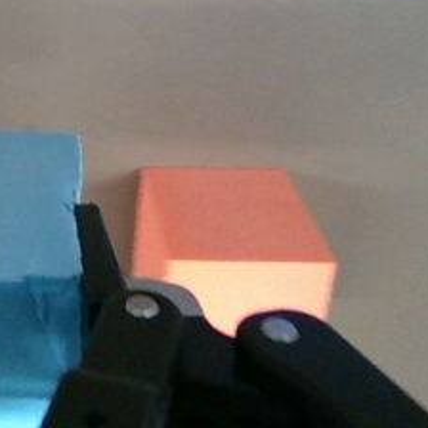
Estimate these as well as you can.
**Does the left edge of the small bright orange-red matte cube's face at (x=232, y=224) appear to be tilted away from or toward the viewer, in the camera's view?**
Toward the viewer

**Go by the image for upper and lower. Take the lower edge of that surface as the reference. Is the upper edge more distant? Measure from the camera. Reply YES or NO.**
YES

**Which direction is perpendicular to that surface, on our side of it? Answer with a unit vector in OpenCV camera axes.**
[0.12, -0.79, -0.61]

